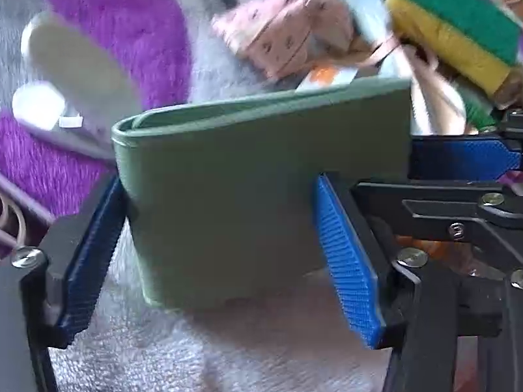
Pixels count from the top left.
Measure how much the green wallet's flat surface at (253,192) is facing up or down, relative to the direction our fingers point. 9 degrees up
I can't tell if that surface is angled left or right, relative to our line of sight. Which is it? right
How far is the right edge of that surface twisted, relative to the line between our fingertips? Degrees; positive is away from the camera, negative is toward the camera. 16
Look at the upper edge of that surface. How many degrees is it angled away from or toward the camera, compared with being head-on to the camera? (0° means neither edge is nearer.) 23 degrees toward
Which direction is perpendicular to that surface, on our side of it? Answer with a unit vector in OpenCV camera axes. (0.39, 0.37, -0.84)
